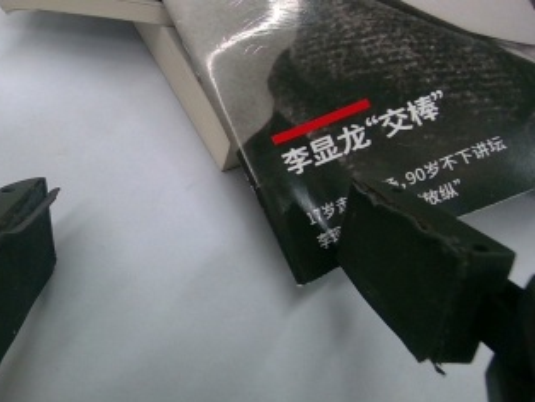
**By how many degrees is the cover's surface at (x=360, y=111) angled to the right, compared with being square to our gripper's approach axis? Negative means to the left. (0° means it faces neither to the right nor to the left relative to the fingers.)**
-3

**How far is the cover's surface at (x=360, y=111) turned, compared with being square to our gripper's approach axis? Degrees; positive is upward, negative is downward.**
30

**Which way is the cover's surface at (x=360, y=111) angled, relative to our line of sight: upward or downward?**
up

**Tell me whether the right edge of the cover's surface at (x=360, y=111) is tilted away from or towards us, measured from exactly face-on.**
away

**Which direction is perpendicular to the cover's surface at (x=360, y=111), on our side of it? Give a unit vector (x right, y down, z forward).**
x=0.20, y=-0.22, z=-0.95

